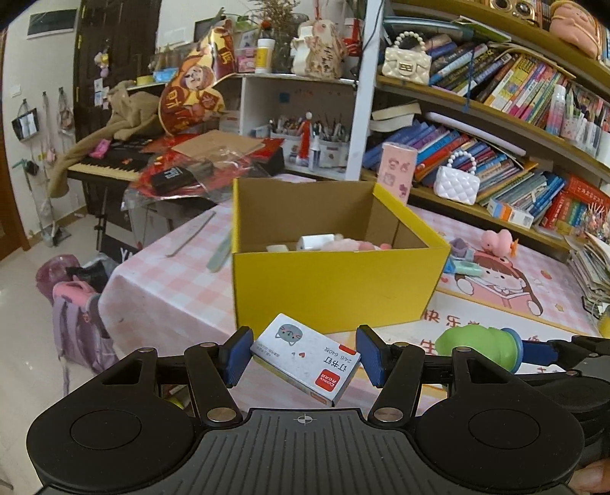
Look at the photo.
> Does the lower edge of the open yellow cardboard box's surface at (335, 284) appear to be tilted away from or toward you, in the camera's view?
Away from me
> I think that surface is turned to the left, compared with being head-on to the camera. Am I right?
No
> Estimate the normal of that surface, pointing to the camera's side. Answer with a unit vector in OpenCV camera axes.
x=0.21, y=0.54, z=-0.82
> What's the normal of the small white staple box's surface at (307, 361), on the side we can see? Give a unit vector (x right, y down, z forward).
x=-0.02, y=-0.75, z=-0.66
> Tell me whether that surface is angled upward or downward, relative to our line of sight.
Upward
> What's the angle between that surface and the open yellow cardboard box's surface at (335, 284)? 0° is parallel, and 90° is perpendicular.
82 degrees
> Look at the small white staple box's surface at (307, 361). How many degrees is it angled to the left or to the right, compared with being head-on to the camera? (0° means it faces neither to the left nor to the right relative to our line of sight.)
To the left by 1 degree
